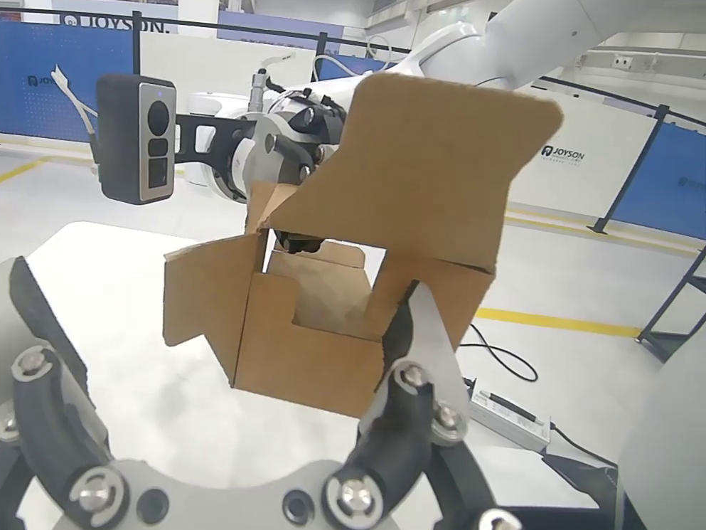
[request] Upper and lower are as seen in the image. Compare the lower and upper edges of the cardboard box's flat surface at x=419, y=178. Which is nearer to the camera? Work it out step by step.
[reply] Normal (right, down, forward): (-0.12, 0.84, -0.52)
Result: the upper edge
